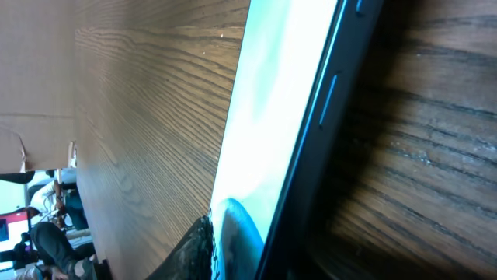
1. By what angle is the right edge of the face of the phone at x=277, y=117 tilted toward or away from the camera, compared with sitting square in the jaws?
Toward the camera by 59 degrees.
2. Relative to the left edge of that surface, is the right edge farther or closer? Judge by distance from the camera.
Closer.
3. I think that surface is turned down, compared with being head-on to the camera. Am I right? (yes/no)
No.
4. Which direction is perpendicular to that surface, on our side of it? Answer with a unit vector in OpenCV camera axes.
(-0.86, -0.10, -0.51)
